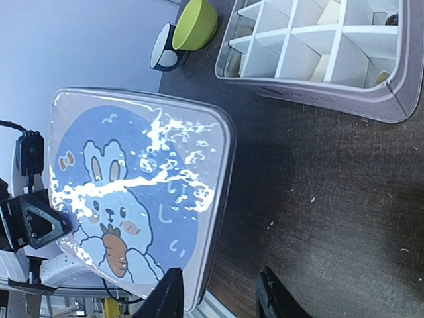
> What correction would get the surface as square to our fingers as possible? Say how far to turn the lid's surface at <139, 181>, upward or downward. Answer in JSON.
{"turn": "down", "degrees": 15}
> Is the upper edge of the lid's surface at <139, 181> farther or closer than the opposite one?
Closer
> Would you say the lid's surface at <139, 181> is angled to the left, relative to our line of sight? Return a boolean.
True
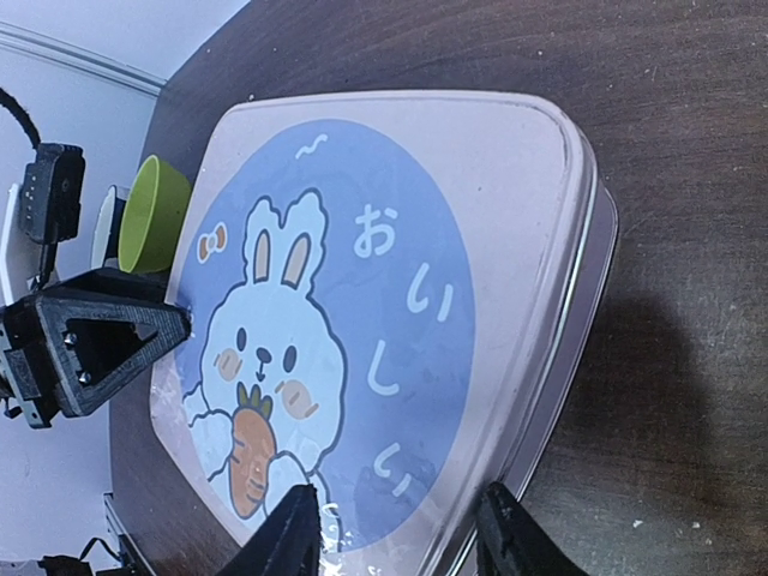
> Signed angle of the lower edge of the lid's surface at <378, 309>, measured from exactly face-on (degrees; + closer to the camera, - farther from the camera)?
5
